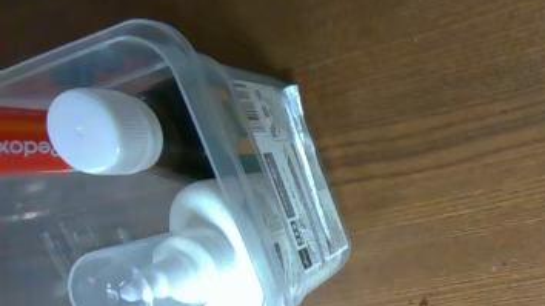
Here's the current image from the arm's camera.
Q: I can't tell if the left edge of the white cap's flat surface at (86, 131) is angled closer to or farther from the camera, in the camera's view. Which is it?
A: farther from the camera
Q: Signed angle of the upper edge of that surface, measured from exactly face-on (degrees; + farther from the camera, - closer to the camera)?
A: -4
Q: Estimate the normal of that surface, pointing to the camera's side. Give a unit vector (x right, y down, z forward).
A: (-0.45, 0.06, -0.89)
